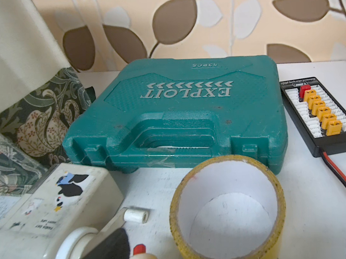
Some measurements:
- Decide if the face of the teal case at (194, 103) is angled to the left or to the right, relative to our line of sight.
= Left.
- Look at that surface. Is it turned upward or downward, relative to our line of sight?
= Up.
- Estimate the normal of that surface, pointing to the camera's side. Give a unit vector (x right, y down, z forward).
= x=-0.22, y=-0.74, z=-0.63
